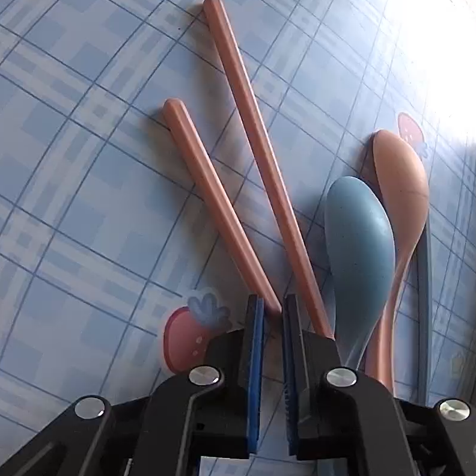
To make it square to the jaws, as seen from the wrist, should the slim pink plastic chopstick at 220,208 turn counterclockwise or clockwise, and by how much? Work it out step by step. Ends: upper 169,98; lower 275,317
Axis, lower to upper (right, down, forward): (-0.44, -0.89, -0.07)
Fingers: (0.07, -0.34, 0.94)
Result: Turn it 27 deg clockwise.
